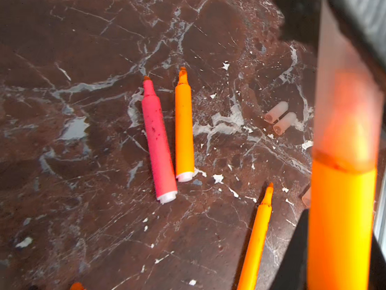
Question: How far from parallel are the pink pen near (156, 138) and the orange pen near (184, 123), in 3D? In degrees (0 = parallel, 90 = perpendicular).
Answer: 8 deg

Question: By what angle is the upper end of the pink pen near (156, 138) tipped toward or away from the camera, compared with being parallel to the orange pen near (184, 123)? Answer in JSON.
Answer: {"direction": "toward", "degrees": 2}

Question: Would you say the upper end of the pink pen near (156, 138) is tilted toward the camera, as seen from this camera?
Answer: No

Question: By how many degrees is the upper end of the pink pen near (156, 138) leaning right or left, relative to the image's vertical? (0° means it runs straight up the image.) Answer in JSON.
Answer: {"direction": "left", "degrees": 10}

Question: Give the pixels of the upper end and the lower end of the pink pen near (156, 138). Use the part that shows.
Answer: (146, 76) and (167, 202)

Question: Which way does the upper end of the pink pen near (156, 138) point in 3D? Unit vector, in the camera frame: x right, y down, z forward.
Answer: x=-0.24, y=-0.93, z=0.29

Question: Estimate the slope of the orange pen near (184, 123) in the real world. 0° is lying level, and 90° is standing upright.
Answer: 0 deg

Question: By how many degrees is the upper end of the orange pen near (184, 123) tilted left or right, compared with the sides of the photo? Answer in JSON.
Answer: {"direction": "left", "degrees": 2}

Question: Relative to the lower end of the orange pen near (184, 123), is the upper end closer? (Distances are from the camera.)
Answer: No

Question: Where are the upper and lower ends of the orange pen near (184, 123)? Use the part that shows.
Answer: (181, 67) and (186, 181)

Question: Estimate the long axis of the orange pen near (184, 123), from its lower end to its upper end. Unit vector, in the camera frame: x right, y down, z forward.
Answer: x=-0.10, y=-0.94, z=0.33

